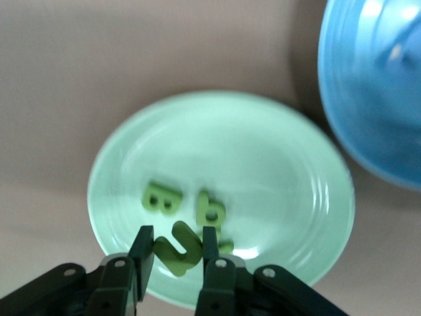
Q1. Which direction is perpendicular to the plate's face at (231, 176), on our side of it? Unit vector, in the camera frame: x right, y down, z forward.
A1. x=-0.04, y=0.45, z=-0.89

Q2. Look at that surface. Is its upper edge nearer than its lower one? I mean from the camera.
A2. Yes.

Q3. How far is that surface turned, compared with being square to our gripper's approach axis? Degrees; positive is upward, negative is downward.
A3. -19

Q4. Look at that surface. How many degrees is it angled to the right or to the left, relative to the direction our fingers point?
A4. 6 degrees to the left.

